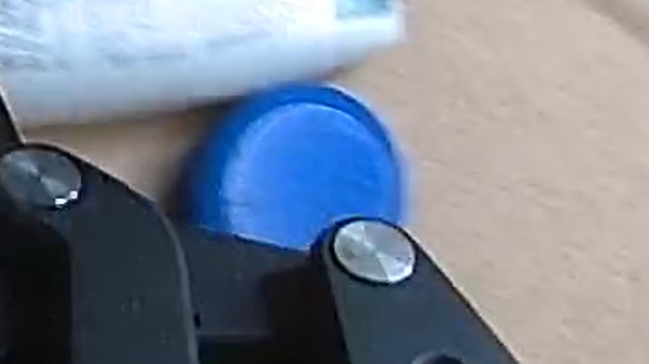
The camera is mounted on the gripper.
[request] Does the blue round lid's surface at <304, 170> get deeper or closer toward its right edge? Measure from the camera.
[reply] Deeper
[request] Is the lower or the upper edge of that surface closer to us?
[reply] Lower
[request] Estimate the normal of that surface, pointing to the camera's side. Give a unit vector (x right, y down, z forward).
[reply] [0.45, -0.18, -0.87]
